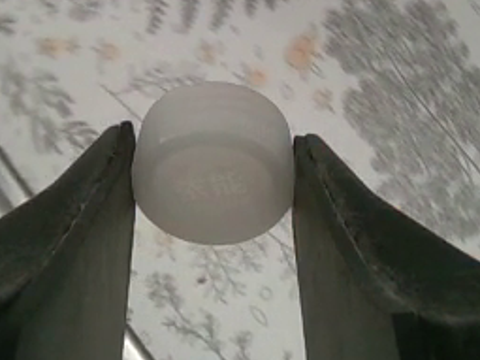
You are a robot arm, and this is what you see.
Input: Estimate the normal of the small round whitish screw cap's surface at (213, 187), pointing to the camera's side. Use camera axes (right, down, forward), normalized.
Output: (0.03, 0.55, -0.83)
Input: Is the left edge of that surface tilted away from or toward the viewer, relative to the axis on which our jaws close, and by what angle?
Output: 1° toward the viewer
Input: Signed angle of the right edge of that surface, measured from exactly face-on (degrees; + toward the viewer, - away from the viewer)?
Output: 0
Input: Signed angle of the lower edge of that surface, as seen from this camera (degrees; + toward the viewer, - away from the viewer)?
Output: -34
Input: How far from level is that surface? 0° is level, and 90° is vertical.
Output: 40°
